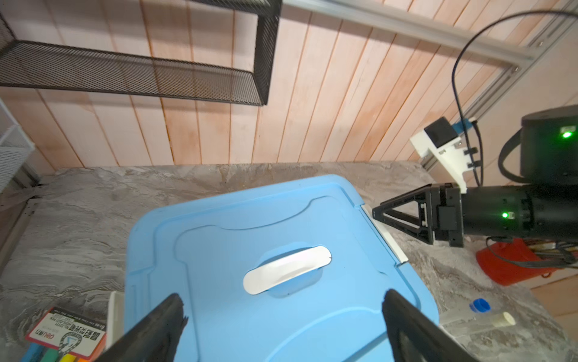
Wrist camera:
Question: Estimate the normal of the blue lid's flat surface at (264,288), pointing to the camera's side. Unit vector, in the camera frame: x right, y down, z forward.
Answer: (0.24, -0.67, -0.71)

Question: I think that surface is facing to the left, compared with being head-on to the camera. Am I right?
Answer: No.

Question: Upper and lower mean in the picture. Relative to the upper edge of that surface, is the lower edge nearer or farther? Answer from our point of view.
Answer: Nearer.

